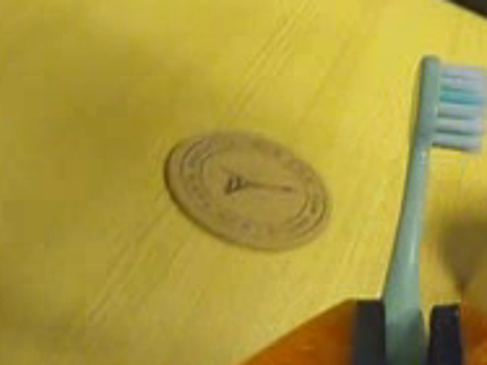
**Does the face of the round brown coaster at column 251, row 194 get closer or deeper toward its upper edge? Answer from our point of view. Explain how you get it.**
Normal (right, down, forward): (0.32, -0.64, -0.69)
Result: deeper

